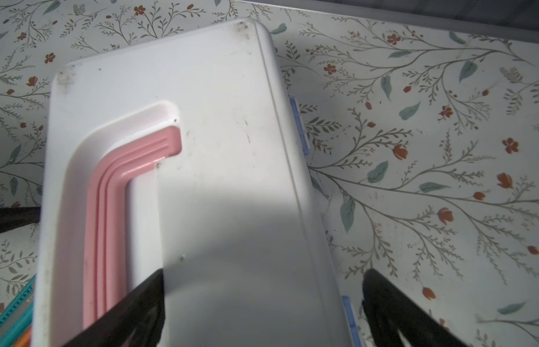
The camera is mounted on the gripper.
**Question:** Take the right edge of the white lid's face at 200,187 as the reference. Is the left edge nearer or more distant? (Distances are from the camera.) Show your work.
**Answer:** Normal (right, down, forward): [-0.09, -0.23, -0.97]
Result: More distant.

